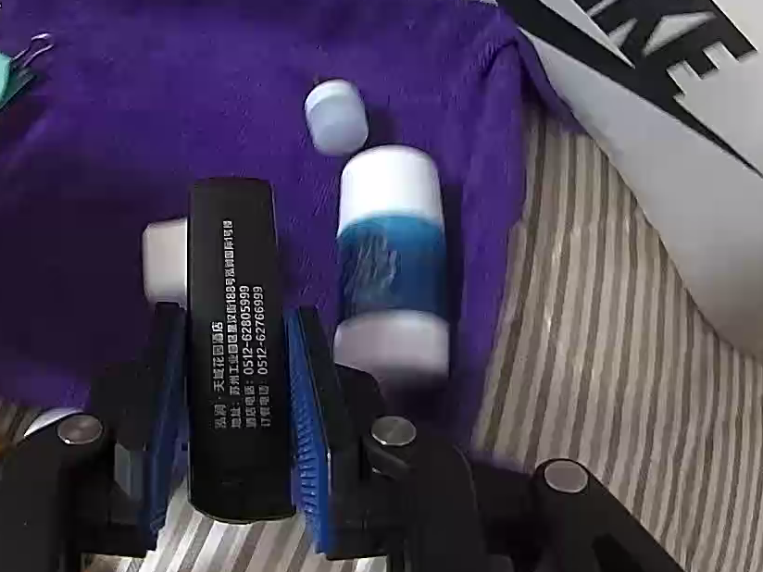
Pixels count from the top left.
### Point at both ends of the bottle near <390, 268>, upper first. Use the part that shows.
<385, 146> and <389, 389>

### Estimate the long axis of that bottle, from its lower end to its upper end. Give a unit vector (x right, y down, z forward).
x=-0.01, y=-0.91, z=0.41

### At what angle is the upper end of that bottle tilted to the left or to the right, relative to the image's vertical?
To the left by 1°

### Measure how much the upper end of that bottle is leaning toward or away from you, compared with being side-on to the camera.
Away from me by 27°

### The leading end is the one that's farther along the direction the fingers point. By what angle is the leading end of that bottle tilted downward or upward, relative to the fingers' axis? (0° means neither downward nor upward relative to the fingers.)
Upward by 40°

